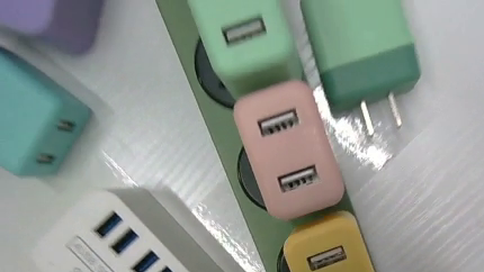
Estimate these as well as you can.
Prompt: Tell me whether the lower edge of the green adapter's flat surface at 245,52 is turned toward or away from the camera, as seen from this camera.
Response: toward

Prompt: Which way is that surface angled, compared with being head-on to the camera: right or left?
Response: left

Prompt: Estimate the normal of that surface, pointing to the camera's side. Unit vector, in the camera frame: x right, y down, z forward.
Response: (-0.19, -0.13, -0.97)

